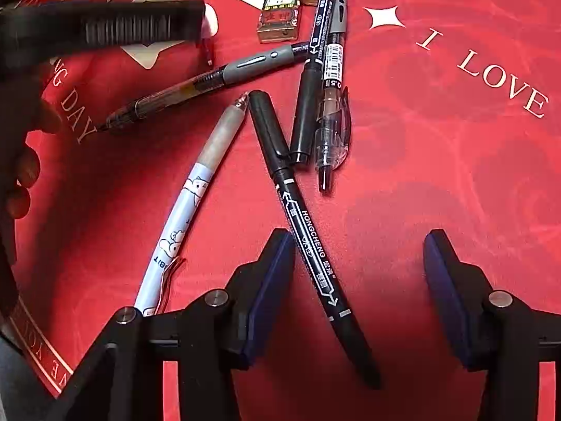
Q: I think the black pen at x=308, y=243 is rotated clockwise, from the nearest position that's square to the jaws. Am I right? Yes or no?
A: No
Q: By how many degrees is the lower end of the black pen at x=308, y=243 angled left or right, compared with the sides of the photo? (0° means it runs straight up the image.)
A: 22° right
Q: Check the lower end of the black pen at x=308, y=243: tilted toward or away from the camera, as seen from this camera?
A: Toward the camera
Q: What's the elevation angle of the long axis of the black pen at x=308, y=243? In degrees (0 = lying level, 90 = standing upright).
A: 3°
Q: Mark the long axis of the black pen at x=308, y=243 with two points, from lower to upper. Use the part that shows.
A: x=375, y=389 and x=254, y=90
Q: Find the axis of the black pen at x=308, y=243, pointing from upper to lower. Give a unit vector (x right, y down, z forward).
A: x=0.32, y=0.90, z=-0.29
